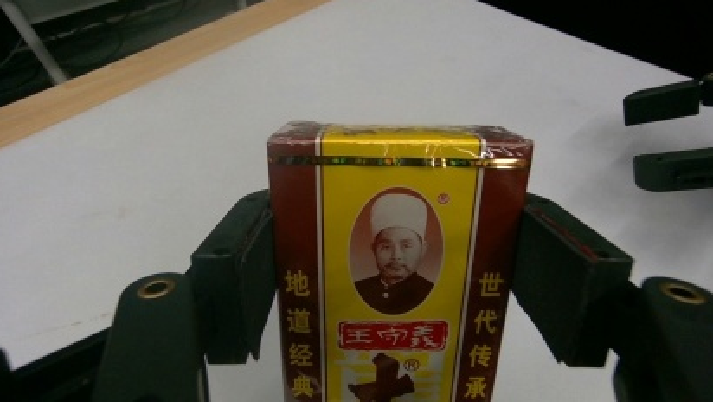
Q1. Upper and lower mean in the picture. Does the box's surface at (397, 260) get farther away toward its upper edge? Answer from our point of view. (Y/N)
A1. N

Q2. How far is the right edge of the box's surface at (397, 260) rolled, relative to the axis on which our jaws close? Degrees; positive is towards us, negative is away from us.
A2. 1

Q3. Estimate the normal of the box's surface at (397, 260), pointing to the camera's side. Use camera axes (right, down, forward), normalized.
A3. [-0.01, 0.31, -0.95]

